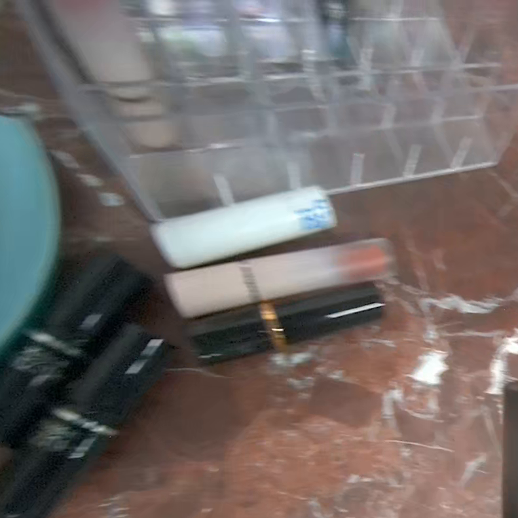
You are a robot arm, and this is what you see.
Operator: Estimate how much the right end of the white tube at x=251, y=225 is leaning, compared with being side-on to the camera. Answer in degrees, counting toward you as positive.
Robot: -2
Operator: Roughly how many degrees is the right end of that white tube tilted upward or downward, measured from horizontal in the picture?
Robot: 16° up
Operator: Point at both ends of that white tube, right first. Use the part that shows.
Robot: x=330, y=203 and x=160, y=251
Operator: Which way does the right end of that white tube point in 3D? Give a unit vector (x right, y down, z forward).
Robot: x=0.92, y=-0.38, z=0.02
